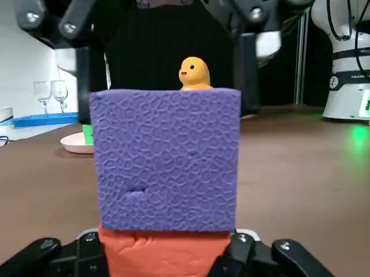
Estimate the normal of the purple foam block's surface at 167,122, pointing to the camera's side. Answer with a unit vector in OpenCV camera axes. x=-0.05, y=0.17, z=-0.98
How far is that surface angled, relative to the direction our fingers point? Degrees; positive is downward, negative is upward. 3
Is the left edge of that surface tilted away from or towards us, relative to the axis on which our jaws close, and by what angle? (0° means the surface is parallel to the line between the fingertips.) Away from us by 1°
